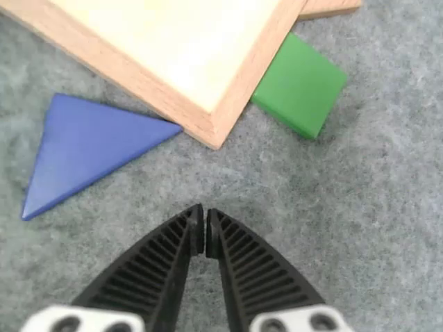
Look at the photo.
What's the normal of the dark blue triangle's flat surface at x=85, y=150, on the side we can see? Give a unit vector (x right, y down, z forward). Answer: (0.25, 0.02, -0.97)
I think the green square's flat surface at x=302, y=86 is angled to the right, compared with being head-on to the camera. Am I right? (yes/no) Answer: Yes
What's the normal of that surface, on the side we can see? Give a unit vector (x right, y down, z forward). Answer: (0.22, -0.05, -0.97)
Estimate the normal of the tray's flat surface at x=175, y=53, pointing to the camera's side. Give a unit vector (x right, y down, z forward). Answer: (0.31, -0.07, -0.95)
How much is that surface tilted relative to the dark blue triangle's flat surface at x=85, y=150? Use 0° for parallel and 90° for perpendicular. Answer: 6 deg
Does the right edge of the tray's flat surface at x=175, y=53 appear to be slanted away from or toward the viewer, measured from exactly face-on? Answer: Away
